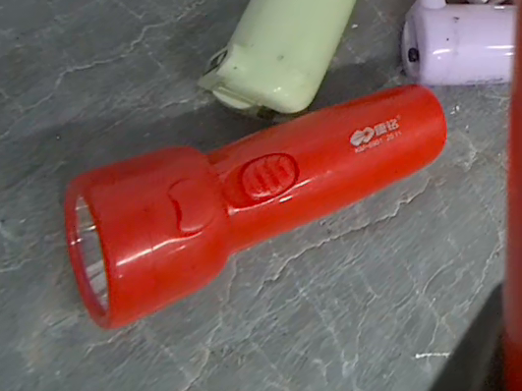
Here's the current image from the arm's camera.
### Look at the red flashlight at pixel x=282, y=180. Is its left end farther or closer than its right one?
Closer.

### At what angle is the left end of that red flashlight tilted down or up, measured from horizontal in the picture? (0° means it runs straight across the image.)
24 degrees down.

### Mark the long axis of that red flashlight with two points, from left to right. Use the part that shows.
x=74, y=274 and x=442, y=108

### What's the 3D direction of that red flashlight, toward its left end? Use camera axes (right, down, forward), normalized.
x=-0.86, y=0.34, z=-0.38

